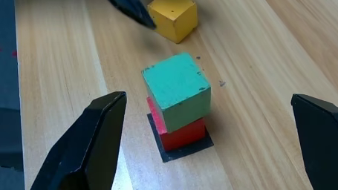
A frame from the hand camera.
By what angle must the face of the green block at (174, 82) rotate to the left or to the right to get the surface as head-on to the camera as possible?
turn it 6° to the right
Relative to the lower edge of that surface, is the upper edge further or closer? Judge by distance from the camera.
further
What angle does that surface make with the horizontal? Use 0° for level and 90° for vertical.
2°
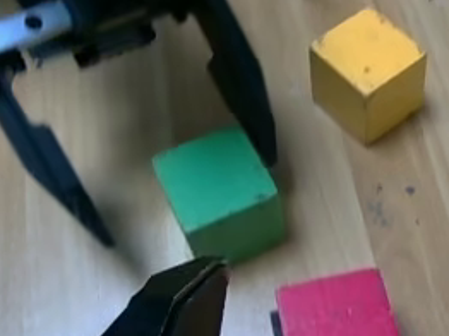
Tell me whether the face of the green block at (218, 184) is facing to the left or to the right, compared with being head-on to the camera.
to the left
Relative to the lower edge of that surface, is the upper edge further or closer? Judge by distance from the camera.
further
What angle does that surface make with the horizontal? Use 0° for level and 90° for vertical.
1°
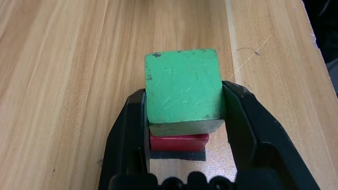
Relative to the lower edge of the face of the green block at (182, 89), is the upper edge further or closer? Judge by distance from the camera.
further
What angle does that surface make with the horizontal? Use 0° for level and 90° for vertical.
7°
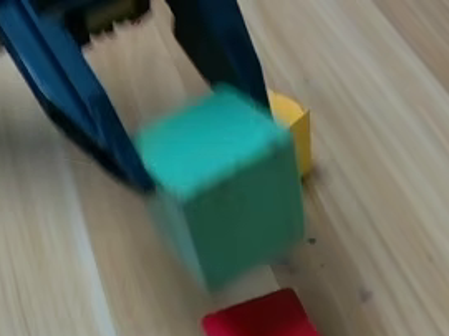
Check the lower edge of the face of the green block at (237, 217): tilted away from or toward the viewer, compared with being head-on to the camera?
away from the viewer
